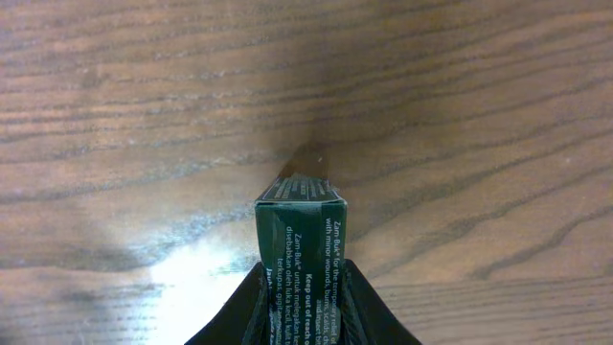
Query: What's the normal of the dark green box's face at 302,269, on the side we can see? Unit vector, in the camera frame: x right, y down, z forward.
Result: x=0.04, y=0.12, z=-0.99
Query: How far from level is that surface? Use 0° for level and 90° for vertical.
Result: 4°.
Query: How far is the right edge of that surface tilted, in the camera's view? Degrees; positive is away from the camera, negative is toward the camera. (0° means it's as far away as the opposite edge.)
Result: 1
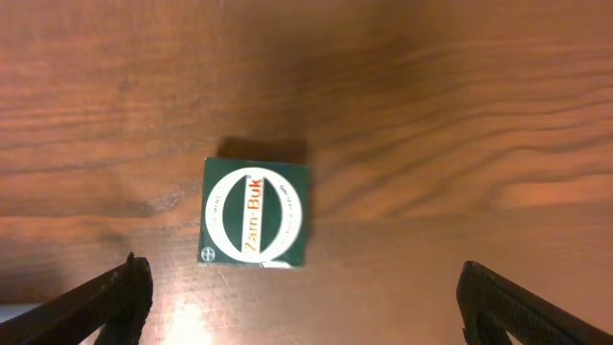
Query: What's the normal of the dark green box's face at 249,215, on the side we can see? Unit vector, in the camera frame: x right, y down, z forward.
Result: x=0.08, y=-0.04, z=-1.00
